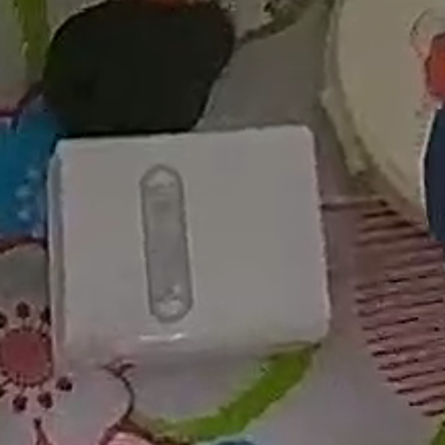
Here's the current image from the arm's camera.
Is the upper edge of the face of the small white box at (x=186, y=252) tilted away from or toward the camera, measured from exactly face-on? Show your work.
Normal (right, down, forward): x=0.22, y=-0.20, z=-0.96
Result: Away from the camera.

